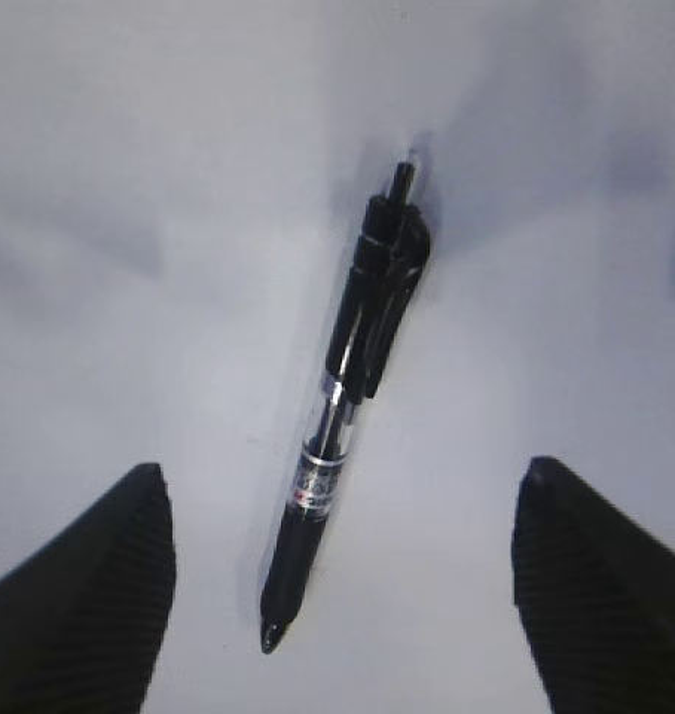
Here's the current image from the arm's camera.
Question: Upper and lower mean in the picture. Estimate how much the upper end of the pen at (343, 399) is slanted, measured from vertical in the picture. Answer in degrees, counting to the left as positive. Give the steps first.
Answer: Ends: upper (419, 164); lower (260, 651)
Result: -18

